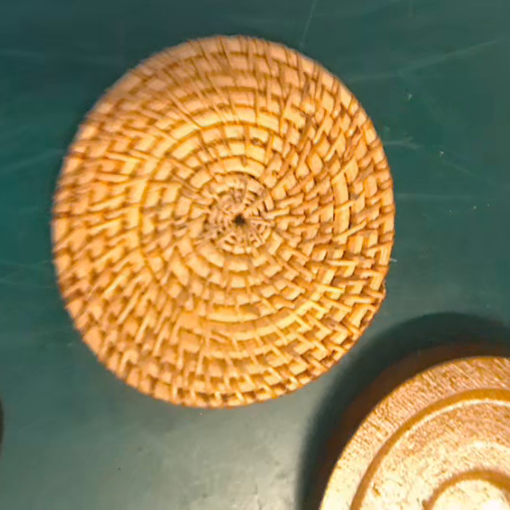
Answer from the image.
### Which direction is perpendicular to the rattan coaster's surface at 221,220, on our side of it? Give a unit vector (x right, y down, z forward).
x=0.14, y=0.26, z=-0.96

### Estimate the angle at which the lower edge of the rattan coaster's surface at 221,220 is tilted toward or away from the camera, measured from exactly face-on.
12° away

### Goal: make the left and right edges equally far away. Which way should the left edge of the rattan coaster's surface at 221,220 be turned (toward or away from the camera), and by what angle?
Turn it 5° away from the camera

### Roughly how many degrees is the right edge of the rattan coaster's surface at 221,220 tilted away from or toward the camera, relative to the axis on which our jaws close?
10° away

